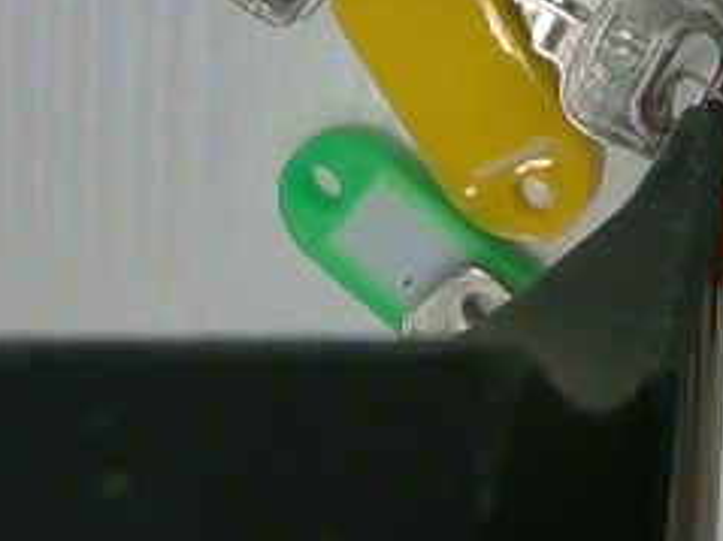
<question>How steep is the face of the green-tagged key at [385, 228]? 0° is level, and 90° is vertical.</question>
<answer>3 deg</answer>
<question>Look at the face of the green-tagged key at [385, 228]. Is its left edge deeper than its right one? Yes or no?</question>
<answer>yes</answer>
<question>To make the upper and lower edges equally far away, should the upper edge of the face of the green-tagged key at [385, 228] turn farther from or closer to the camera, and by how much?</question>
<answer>turn it farther from the camera by 29 deg</answer>
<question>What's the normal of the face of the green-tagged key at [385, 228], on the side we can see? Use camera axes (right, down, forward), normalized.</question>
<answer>x=-0.47, y=0.45, z=-0.76</answer>
